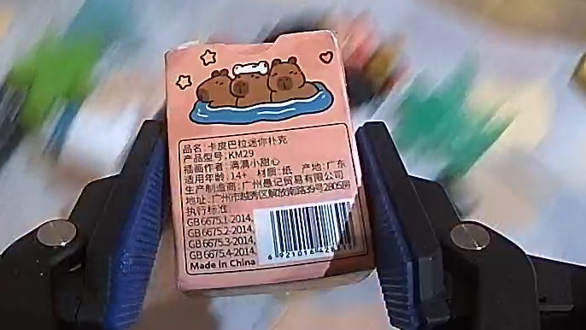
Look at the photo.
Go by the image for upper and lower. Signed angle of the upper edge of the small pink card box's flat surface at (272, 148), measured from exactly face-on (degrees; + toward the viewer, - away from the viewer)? -18
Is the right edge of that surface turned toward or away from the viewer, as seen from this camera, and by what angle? 2° away
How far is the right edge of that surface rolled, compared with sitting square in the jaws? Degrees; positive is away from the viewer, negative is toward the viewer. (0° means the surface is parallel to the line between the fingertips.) 0
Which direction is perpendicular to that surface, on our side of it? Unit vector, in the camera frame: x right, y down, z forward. (0.07, -0.28, -0.96)
